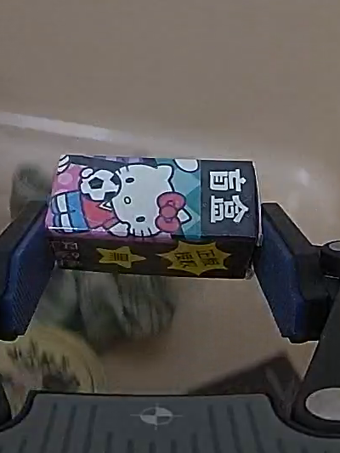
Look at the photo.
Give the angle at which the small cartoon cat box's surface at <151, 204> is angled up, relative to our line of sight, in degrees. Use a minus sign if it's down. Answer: 31
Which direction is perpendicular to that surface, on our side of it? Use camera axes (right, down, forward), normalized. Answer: x=0.02, y=-0.49, z=-0.87
